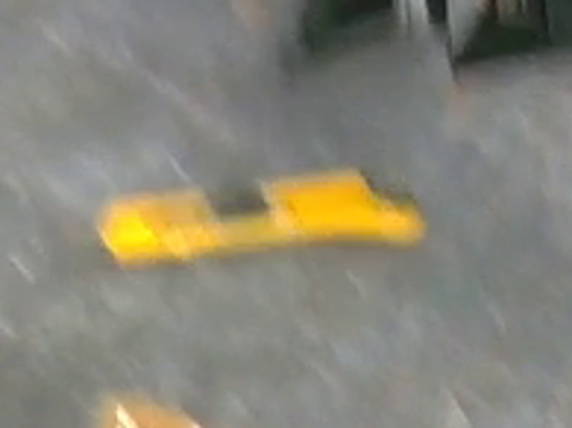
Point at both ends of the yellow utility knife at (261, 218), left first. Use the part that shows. (100, 236) and (423, 200)
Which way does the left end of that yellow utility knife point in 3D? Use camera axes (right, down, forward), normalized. (-0.94, 0.10, -0.32)
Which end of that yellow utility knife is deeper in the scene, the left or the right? The right end
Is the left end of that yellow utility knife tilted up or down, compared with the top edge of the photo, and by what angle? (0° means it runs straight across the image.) Down by 6 degrees
